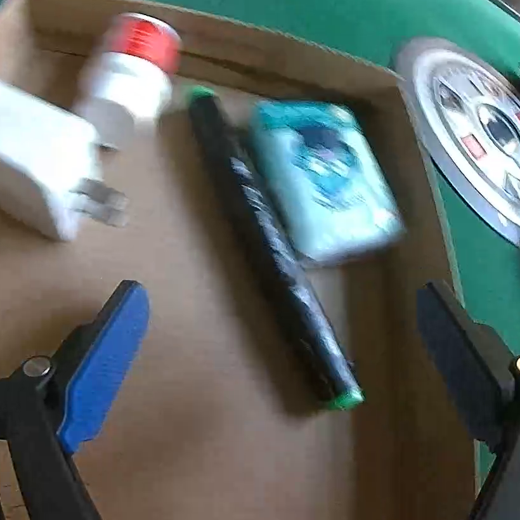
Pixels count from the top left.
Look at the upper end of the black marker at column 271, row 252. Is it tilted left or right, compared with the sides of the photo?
left
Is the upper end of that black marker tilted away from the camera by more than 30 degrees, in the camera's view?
no
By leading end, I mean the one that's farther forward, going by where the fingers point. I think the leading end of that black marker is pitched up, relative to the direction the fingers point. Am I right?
yes
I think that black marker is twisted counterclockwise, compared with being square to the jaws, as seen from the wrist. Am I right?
yes
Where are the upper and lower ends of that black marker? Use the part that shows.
column 198, row 91 and column 348, row 410
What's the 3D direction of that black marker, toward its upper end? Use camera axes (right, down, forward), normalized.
x=-0.41, y=-0.89, z=0.19
